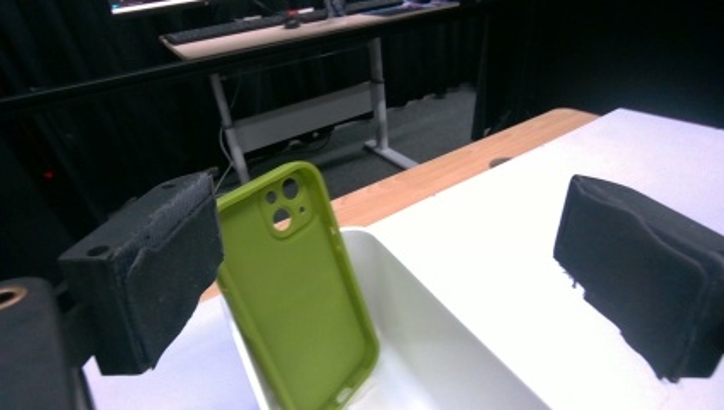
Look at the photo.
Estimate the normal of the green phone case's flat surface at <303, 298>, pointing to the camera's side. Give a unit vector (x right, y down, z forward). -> (0.69, 0.06, -0.72)
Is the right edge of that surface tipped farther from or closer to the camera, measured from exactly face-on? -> farther
